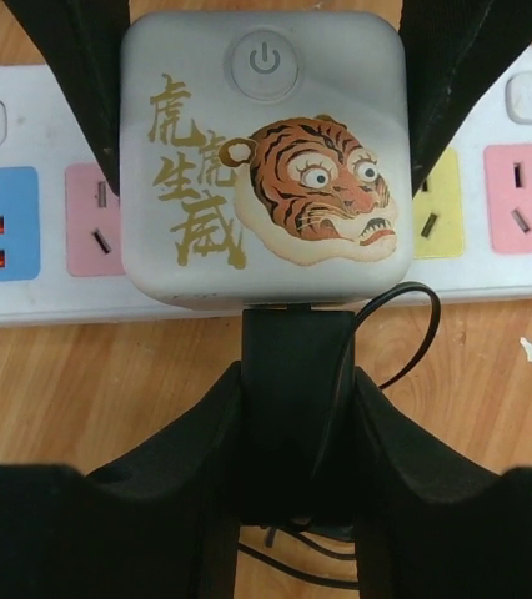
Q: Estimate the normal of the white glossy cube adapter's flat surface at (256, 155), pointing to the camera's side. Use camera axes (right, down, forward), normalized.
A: (-0.03, -0.04, -1.00)
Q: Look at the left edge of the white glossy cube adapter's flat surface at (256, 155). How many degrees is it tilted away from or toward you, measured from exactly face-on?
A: away from me by 3°
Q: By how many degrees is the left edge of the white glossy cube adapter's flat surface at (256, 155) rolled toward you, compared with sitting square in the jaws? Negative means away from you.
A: 3
